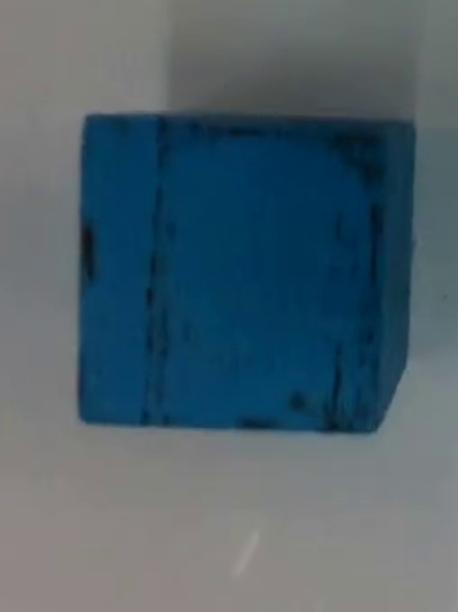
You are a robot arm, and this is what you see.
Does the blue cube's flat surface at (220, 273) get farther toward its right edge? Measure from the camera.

no

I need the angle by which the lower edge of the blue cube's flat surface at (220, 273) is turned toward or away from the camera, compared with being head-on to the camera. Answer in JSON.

{"direction": "away", "degrees": 6}

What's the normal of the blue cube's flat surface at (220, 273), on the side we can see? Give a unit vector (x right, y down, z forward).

x=-0.26, y=0.13, z=-0.96

